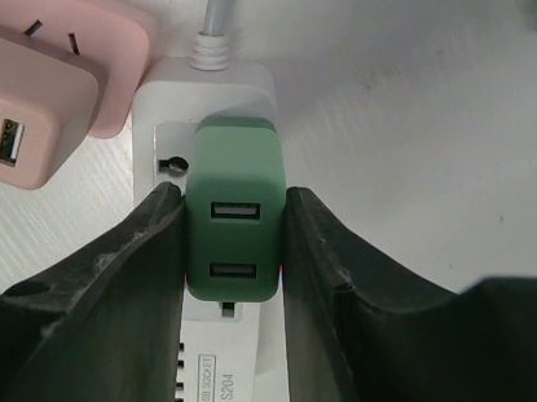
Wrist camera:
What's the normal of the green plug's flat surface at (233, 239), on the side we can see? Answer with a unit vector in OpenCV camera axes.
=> (0.11, 0.31, -0.94)
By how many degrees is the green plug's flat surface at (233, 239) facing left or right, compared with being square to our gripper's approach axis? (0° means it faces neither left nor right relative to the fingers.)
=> 5 degrees right
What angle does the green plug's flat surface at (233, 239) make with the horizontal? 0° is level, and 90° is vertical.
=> 11 degrees
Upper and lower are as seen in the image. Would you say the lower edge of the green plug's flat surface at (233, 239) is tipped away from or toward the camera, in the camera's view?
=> away
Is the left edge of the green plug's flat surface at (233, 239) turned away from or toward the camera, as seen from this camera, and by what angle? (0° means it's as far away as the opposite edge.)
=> 3 degrees toward
